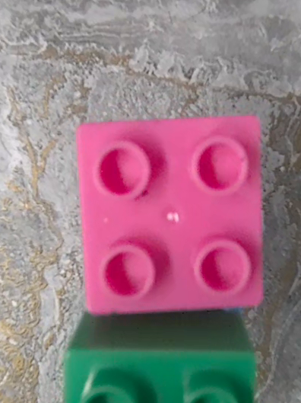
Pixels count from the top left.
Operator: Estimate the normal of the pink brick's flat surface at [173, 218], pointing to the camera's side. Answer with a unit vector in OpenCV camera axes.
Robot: [-0.02, 0.03, -1.00]
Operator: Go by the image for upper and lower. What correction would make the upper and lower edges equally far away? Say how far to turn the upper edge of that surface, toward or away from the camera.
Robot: turn it 4° away from the camera
